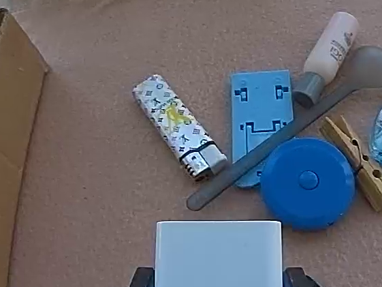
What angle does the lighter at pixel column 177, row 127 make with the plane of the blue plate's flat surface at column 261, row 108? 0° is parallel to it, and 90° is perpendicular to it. 3°
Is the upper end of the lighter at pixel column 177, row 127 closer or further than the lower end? further
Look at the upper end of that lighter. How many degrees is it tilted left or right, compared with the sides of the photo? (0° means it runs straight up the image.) 36° left
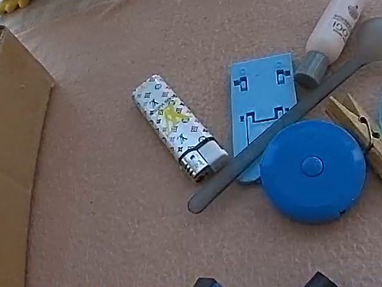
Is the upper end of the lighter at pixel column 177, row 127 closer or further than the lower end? further
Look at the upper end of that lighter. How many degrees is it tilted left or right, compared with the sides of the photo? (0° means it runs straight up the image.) 36° left
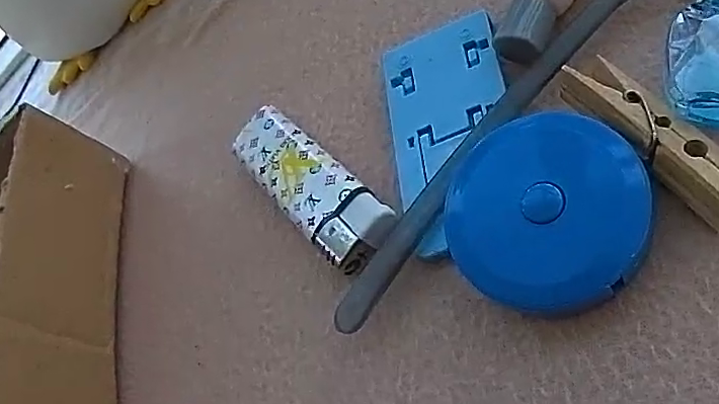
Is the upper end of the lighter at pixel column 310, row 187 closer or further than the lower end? further
